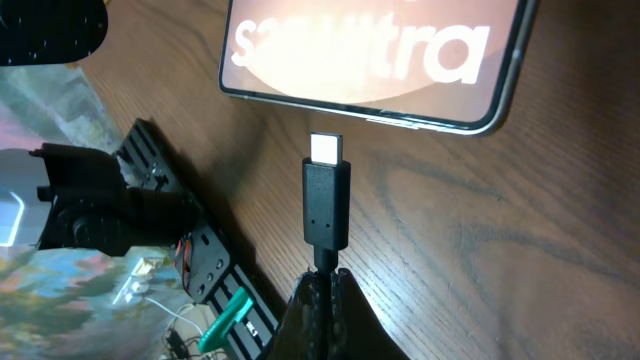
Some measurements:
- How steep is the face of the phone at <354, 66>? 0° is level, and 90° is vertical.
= 12 deg.
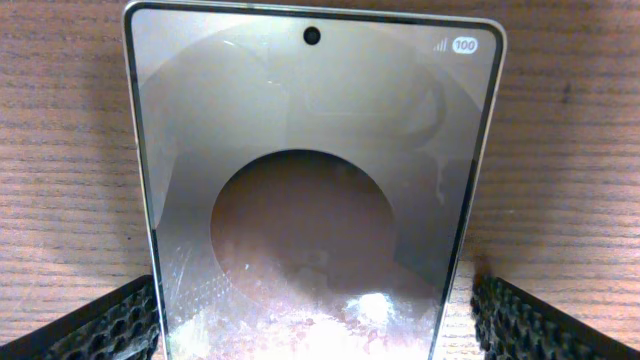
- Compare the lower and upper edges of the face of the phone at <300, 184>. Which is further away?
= Lower.
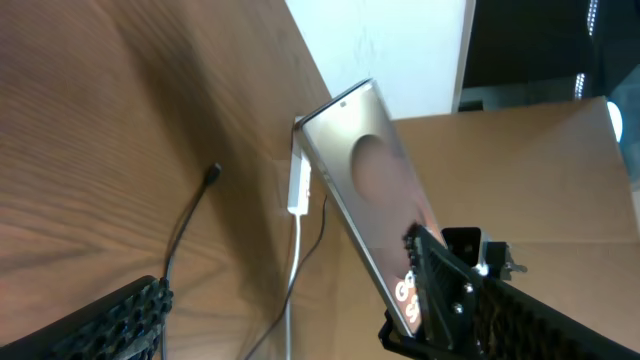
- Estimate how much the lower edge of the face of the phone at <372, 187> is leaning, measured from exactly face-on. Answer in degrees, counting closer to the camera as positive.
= 8
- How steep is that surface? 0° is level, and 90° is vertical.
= 35 deg.
